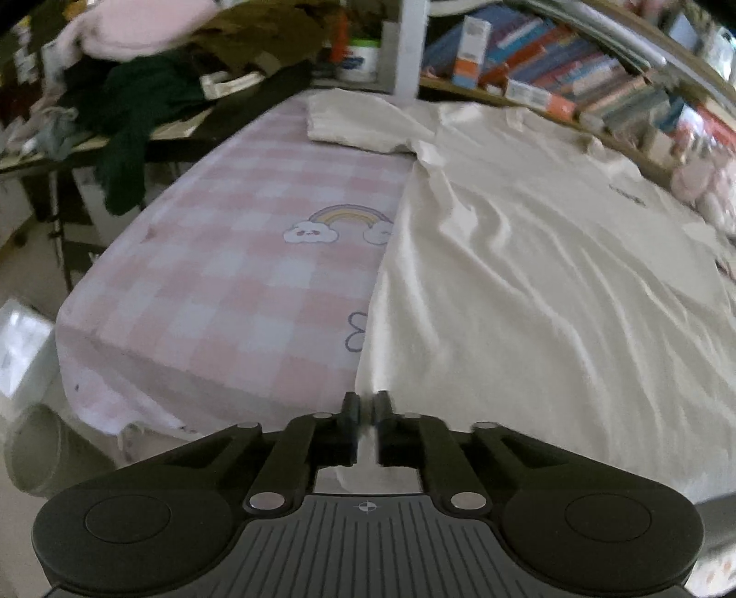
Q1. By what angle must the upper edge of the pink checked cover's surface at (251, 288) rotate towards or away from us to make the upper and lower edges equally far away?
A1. Turn it 44 degrees towards us

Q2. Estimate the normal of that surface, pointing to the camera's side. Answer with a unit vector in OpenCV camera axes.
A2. x=0.07, y=-0.66, z=-0.75

